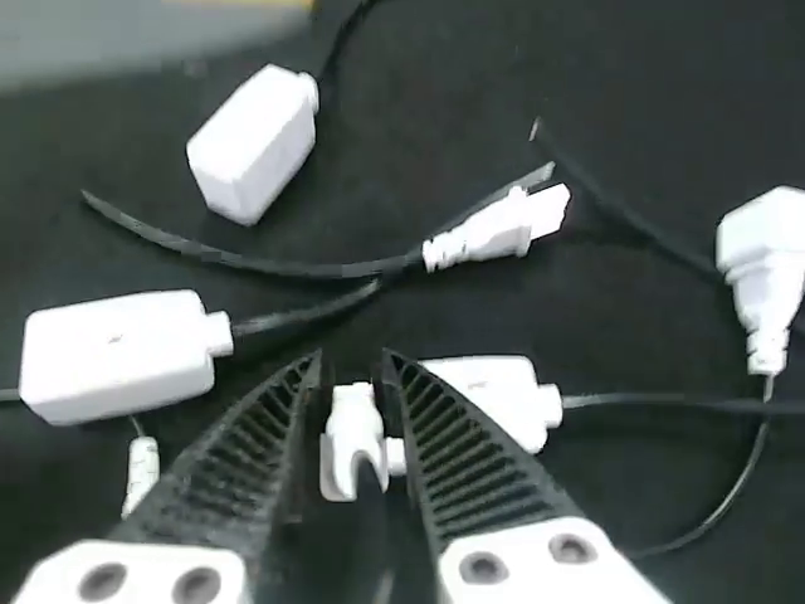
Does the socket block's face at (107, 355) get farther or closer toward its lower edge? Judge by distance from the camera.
Closer.
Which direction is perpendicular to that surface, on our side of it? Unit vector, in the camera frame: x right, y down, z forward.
[0.17, -0.34, -0.93]
